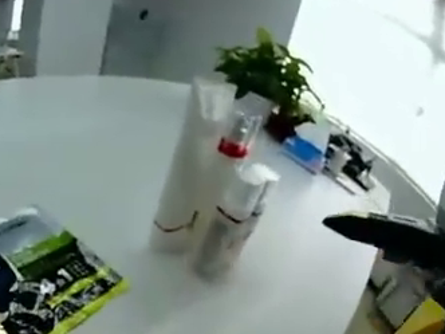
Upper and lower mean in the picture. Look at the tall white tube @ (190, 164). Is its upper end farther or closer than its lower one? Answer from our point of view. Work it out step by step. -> Ends: upper (213, 78); lower (163, 251)
Axis, lower to upper (right, down, forward): x=0.33, y=-0.87, z=-0.35
Result: Closer.
